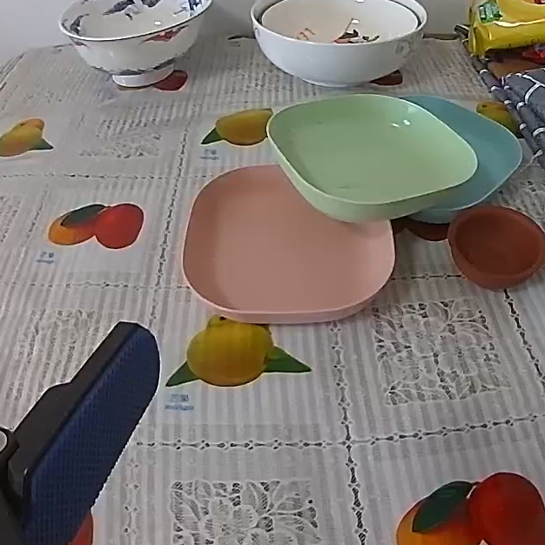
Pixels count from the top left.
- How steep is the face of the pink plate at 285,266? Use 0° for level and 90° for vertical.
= 4 deg
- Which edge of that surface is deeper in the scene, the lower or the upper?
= the upper edge
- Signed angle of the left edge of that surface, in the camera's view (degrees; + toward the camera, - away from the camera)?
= -7
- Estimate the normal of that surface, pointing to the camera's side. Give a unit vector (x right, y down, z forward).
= (-0.11, -0.61, -0.78)
